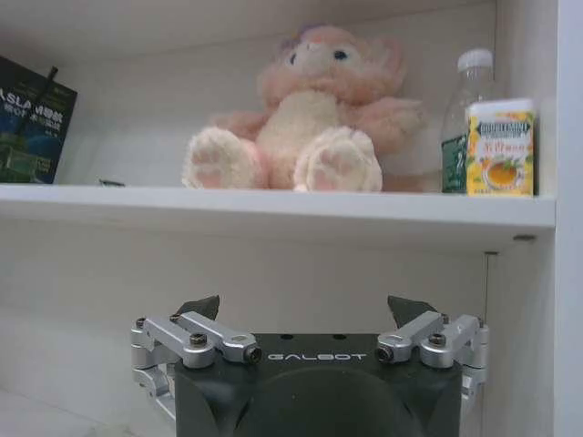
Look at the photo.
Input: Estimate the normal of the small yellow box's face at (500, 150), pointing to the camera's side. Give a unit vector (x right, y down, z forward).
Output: [-0.40, -0.18, -0.90]
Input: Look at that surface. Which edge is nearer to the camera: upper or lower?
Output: Lower
